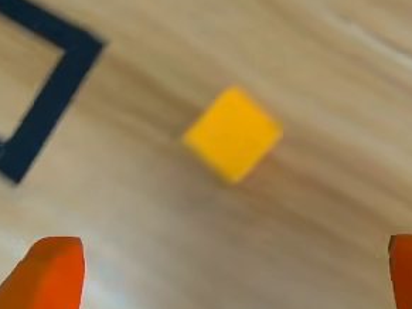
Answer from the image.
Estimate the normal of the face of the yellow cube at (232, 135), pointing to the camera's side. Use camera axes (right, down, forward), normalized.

[0.05, -0.16, -0.99]

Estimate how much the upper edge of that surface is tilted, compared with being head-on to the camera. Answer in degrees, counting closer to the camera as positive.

-11

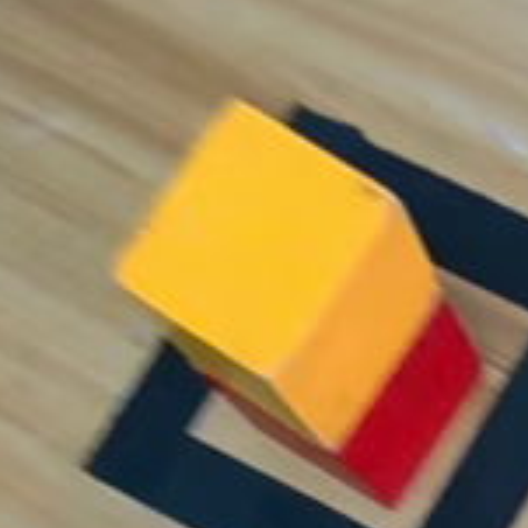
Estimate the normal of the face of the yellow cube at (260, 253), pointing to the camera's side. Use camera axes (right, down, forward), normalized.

[-0.31, -0.40, -0.86]

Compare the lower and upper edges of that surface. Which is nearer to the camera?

Lower

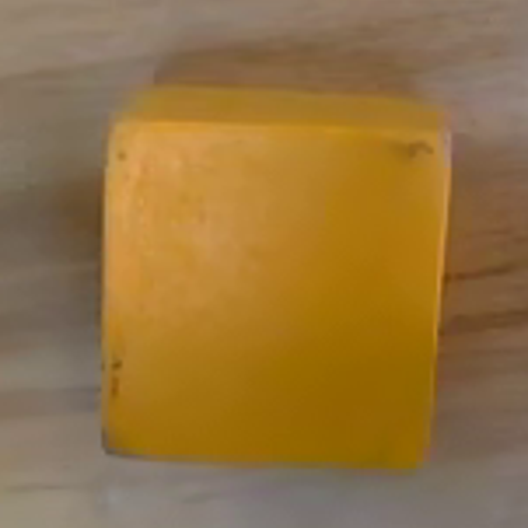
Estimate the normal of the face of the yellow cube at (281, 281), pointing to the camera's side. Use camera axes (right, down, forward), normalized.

[-0.07, 0.24, -0.97]

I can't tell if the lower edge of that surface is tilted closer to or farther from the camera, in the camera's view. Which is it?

Farther

